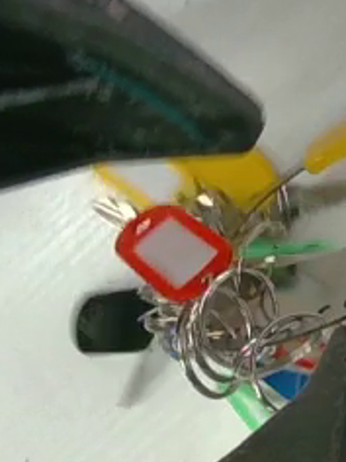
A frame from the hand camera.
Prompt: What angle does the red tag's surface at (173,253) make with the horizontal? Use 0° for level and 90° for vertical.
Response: 42 degrees

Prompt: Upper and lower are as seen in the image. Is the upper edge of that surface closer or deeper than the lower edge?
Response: deeper

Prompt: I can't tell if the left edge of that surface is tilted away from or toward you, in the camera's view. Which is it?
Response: away from me

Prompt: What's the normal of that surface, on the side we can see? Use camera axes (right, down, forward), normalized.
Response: [-0.41, -0.59, -0.69]

